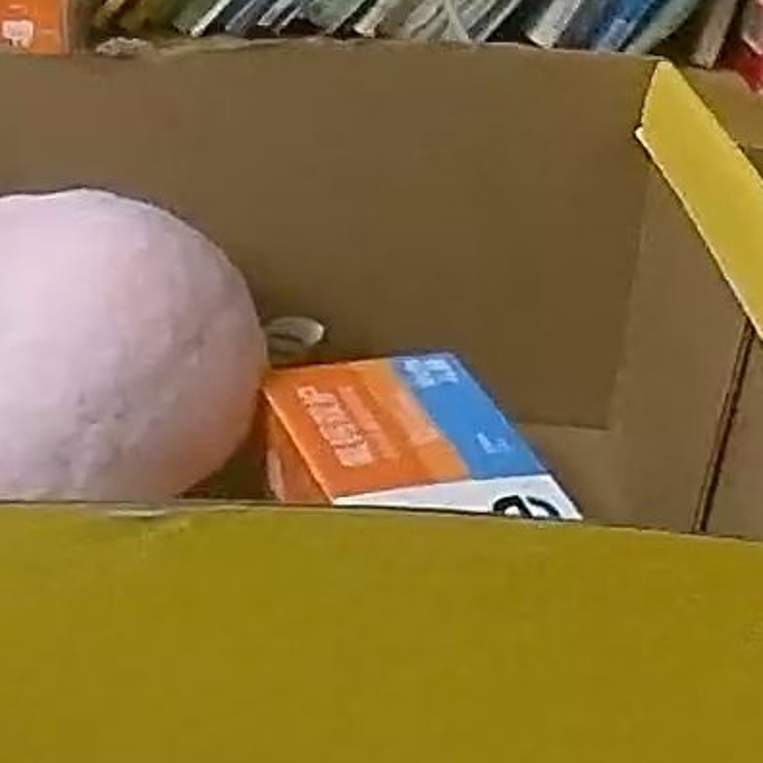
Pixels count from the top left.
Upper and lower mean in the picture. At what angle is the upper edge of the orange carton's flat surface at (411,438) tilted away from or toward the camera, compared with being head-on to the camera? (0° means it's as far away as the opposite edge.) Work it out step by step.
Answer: Normal (right, down, forward): [0.07, -0.85, -0.52]
Result: 57° away from the camera.
